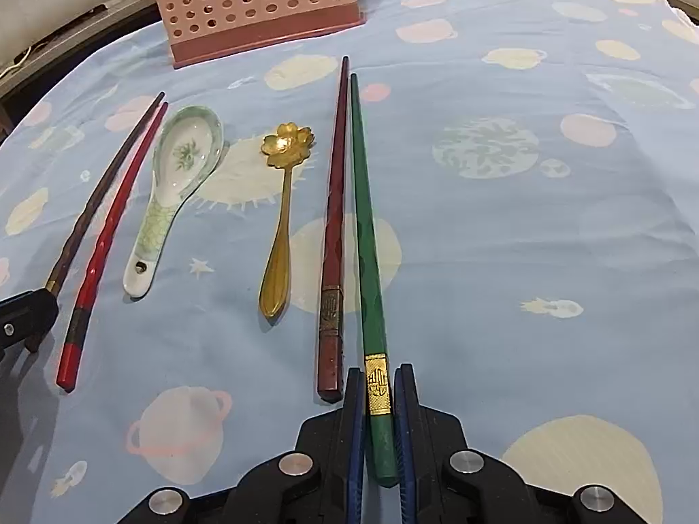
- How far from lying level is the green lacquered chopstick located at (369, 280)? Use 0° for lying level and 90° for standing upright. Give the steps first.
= Ends: lower (387, 486); upper (353, 73)
Axis, upper to lower (right, down, forward): x=0.03, y=0.74, z=-0.67
Up: x=-0.20, y=-0.63, z=-0.76
Result: 2 degrees.
